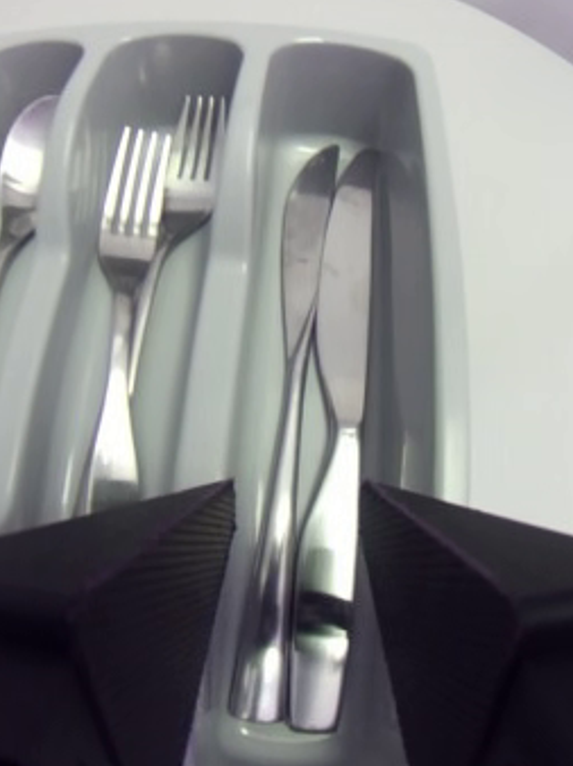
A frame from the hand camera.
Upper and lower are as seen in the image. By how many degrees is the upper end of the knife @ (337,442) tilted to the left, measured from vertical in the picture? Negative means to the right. -4
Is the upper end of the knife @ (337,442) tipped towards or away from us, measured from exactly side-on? Away from us.
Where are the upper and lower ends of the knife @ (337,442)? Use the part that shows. (351,149) and (315,731)
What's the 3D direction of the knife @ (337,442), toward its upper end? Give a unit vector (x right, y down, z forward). x=0.09, y=-0.93, z=0.34
